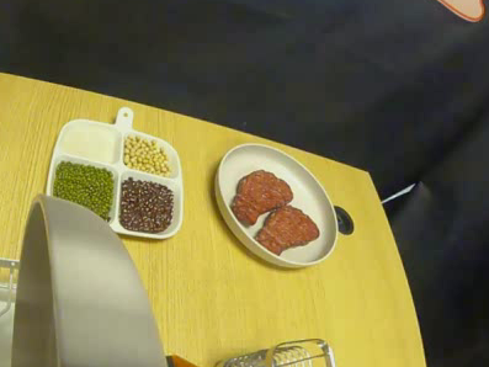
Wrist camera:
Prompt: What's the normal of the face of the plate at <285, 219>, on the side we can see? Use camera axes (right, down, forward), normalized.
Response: [0.55, -0.55, -0.63]

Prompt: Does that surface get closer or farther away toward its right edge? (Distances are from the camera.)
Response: Farther away

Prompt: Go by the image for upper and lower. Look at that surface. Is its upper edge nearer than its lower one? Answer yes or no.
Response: No

